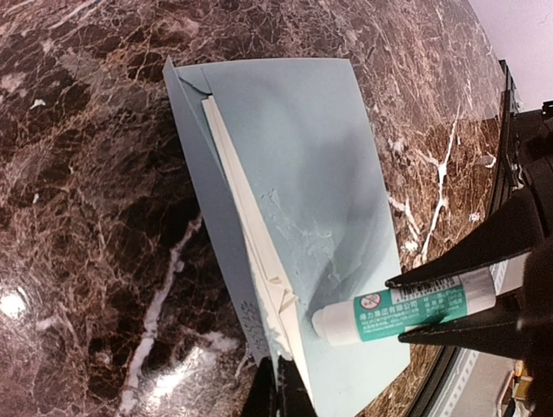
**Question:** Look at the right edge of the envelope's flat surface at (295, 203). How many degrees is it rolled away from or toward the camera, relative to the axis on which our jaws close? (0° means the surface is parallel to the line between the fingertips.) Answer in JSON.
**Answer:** {"direction": "away", "degrees": 32}

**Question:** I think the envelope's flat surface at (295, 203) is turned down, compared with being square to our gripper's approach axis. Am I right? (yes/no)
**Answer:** No.

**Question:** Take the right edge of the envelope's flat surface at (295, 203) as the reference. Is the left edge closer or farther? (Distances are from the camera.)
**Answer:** Closer.

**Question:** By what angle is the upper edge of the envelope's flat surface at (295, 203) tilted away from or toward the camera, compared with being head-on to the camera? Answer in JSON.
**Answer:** {"direction": "away", "degrees": 3}

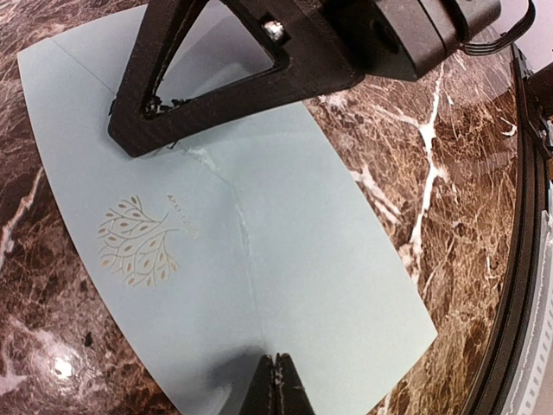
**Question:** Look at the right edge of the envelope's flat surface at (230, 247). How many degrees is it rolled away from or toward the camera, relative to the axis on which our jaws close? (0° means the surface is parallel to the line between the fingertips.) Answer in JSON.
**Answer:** {"direction": "away", "degrees": 20}

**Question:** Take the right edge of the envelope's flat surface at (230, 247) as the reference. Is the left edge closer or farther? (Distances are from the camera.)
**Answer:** Closer.

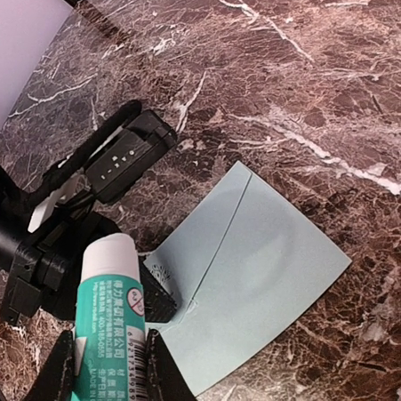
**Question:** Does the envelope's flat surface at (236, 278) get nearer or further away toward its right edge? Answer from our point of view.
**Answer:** Nearer.

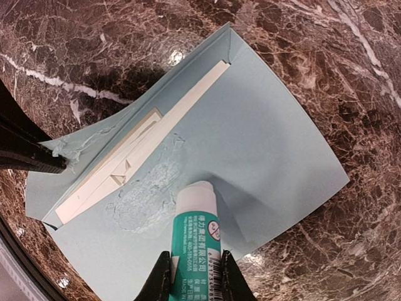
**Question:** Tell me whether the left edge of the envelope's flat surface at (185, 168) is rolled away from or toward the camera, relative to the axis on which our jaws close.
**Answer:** Away.

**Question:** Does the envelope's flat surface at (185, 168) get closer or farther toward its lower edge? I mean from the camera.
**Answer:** Farther.

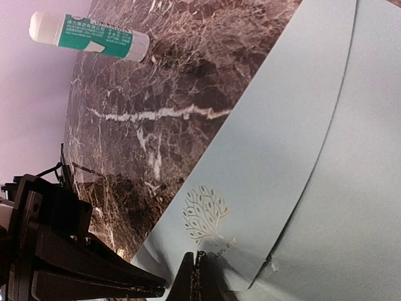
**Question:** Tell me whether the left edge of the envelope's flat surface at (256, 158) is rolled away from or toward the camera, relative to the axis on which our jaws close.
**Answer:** Away.

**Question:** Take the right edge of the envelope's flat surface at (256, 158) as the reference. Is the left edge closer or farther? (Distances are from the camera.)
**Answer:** Farther.

